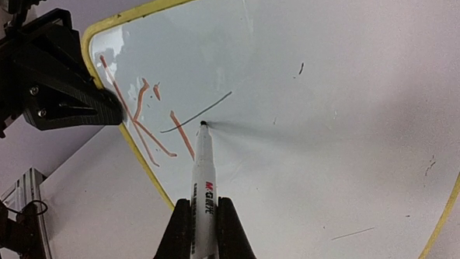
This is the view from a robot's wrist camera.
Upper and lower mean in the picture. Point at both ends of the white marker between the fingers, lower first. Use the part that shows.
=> [204, 258] and [204, 121]
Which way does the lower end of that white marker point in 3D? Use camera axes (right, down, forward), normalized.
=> x=0.09, y=0.54, z=-0.84
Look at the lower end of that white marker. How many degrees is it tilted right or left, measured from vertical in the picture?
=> 0°
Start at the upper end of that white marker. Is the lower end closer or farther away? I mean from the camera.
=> Closer
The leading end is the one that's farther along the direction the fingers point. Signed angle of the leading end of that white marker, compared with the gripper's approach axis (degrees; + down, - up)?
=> 6
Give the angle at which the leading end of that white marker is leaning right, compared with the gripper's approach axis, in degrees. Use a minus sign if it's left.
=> 0
